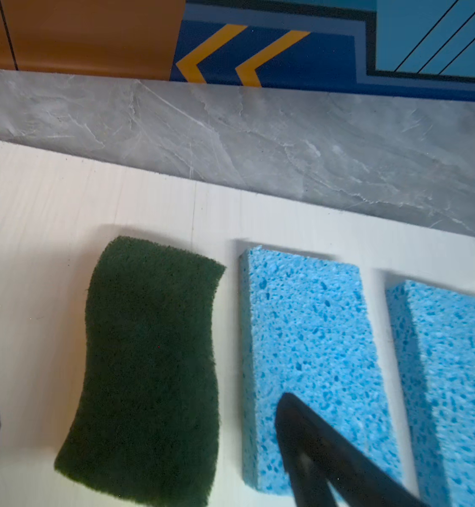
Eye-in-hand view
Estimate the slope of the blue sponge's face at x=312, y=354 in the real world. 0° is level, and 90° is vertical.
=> 0 deg
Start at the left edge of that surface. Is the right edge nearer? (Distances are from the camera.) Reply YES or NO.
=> NO
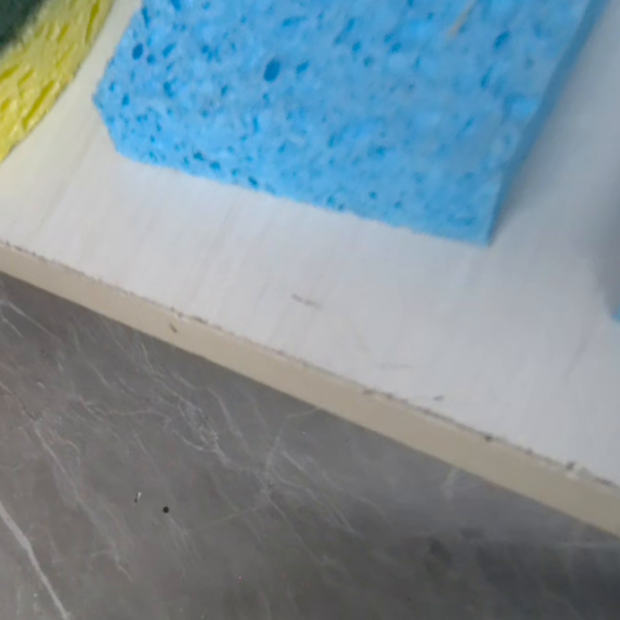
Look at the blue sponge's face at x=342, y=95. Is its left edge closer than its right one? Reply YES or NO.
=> NO
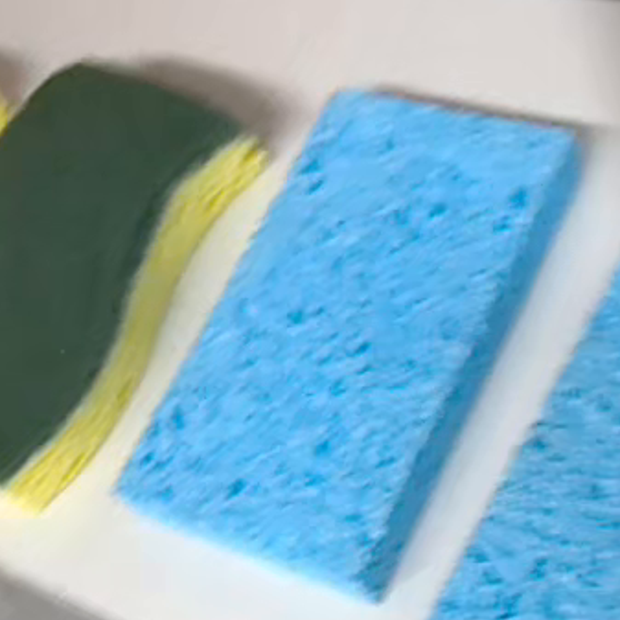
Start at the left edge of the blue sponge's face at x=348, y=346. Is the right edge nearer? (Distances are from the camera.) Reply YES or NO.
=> YES
